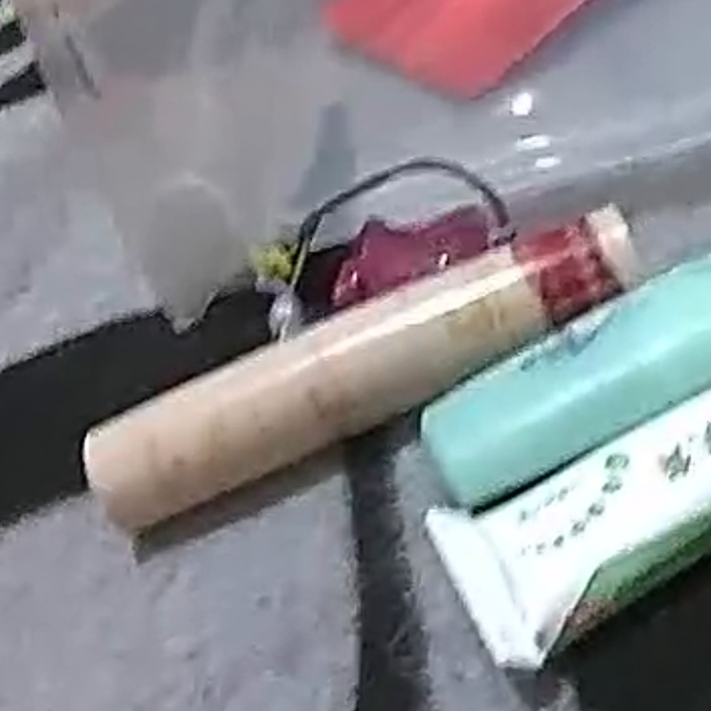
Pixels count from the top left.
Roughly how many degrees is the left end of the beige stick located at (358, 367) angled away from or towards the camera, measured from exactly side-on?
Away by 8°
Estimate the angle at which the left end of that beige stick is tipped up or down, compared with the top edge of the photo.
Down by 27°
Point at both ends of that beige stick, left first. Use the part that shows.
(95, 507) and (632, 238)
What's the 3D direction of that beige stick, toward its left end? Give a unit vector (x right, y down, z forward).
x=-0.90, y=0.42, z=0.13
